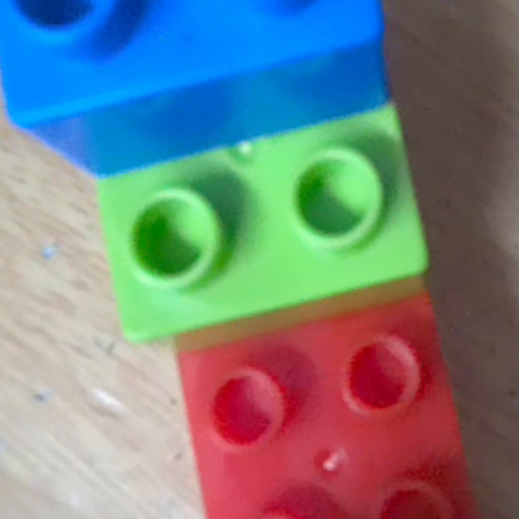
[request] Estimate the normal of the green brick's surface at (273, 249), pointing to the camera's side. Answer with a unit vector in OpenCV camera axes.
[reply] x=-0.16, y=-0.08, z=-0.98
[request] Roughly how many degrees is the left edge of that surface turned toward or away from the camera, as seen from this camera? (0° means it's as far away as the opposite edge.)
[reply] 8 deg away
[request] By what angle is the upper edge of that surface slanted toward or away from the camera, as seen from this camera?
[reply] 5 deg away
